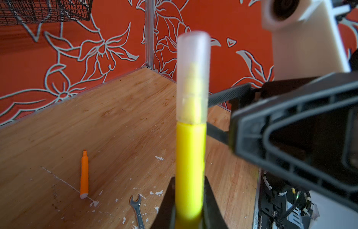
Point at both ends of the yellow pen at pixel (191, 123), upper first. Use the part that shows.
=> (193, 31) and (189, 228)
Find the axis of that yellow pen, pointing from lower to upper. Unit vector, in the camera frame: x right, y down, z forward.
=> [0.01, -0.98, -0.19]
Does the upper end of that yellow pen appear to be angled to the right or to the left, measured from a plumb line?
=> Left.
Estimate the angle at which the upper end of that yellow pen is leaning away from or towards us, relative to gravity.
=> 30 degrees away.
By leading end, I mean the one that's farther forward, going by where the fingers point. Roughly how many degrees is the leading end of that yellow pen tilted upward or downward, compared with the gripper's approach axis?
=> 72 degrees up.
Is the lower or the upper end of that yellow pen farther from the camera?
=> Lower.
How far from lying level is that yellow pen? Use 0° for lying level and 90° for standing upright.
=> 55 degrees.
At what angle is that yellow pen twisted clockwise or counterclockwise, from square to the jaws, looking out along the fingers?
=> 1 degree CW.
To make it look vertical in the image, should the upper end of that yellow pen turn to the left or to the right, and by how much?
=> Turn it 1 degree left.
